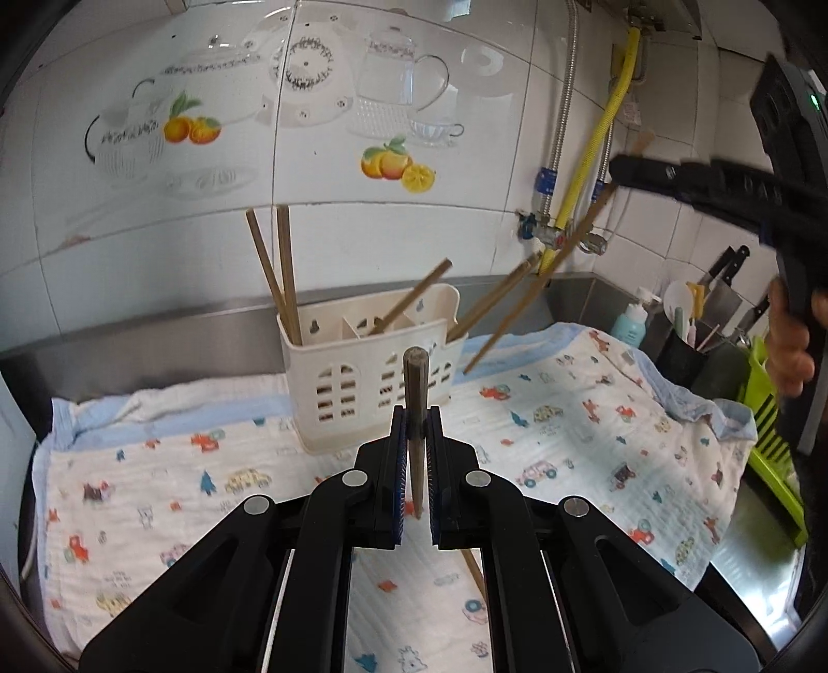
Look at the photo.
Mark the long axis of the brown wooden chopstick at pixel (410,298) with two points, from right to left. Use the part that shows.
(450,260) and (370,336)

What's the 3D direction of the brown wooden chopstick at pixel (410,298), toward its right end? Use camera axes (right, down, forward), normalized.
[0.67, -0.59, -0.45]

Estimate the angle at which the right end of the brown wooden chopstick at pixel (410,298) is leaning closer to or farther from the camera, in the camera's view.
23 deg closer to the camera

